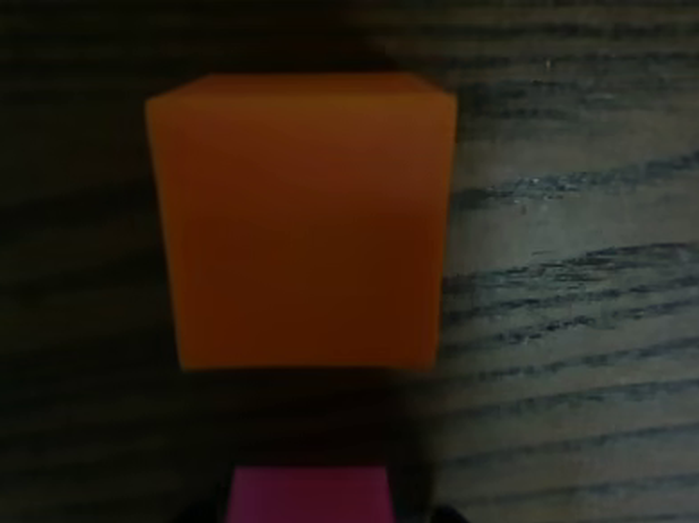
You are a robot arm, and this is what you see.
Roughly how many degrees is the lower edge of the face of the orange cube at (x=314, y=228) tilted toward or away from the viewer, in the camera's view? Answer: away by 16 degrees
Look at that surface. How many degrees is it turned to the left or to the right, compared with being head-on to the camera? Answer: 0 degrees
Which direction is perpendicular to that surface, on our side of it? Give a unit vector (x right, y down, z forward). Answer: (0.05, 0.33, -0.94)
